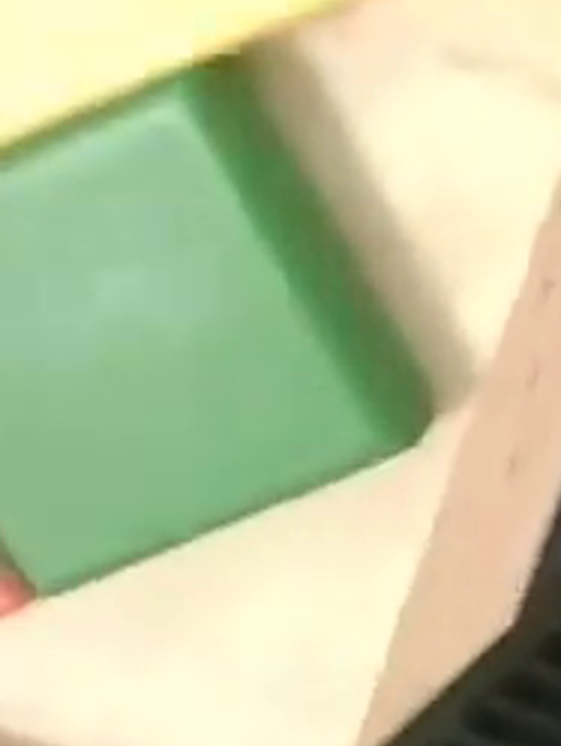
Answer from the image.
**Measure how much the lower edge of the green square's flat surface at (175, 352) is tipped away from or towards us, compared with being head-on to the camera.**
23 degrees away

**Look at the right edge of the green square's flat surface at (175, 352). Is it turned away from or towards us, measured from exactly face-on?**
Towards

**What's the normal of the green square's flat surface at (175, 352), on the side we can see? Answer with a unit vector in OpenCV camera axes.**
[-0.37, 0.37, -0.86]

